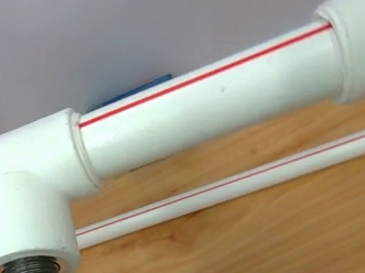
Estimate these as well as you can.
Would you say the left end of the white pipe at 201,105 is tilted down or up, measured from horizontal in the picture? Down
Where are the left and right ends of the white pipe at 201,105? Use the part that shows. 86,151 and 337,50
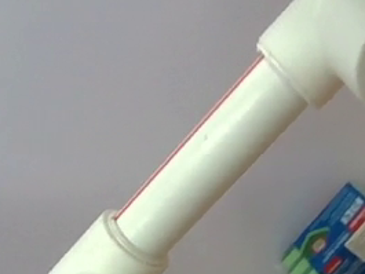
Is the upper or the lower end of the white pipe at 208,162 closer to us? The upper end
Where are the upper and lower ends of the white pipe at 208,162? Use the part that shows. 283,77 and 135,246
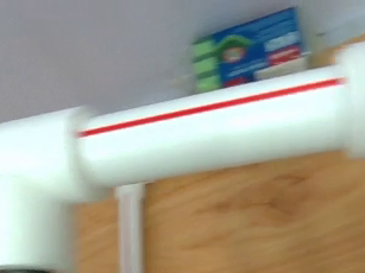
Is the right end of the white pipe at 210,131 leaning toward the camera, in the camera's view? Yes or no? Yes
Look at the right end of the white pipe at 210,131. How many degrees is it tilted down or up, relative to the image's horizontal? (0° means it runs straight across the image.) 12 degrees up
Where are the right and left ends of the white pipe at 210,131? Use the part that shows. 345,103 and 81,158
